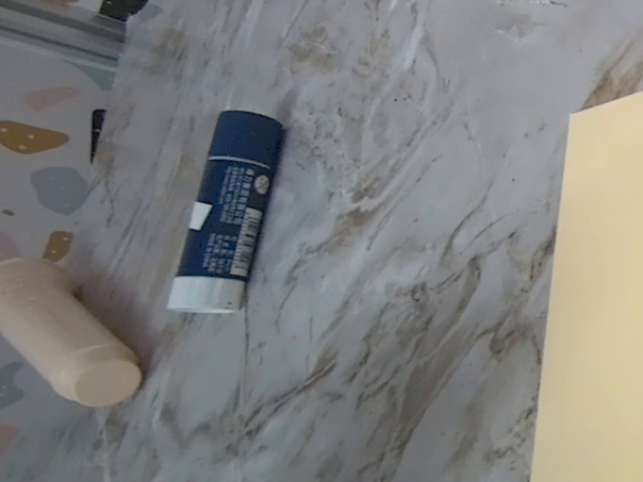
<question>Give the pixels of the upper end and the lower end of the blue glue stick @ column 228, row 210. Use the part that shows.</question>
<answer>column 252, row 112 and column 203, row 312</answer>
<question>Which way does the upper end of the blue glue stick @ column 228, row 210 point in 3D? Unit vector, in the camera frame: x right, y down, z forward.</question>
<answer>[0.14, -0.98, 0.16]</answer>
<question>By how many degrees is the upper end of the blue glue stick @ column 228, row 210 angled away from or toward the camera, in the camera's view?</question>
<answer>10 degrees away</answer>
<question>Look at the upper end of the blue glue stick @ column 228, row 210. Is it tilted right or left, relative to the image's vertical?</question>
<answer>Right</answer>
